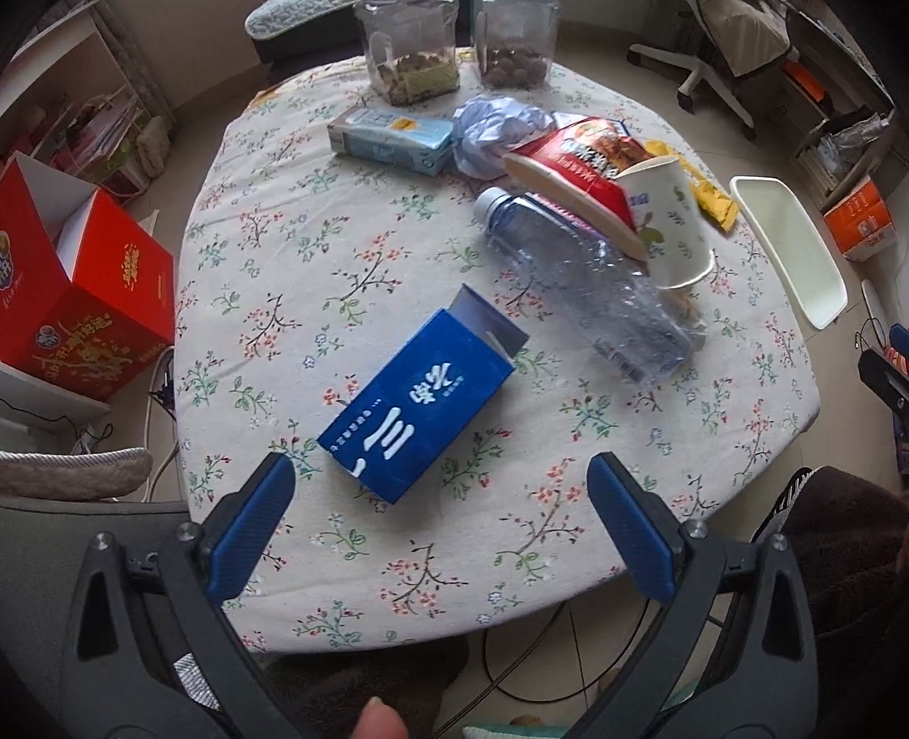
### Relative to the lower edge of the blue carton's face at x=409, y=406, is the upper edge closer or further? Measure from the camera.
further

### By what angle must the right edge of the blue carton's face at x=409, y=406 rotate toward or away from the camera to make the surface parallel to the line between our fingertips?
turn it away from the camera by 1 degree

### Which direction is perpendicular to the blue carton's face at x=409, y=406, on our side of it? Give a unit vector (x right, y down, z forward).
[0.04, -0.25, -0.97]

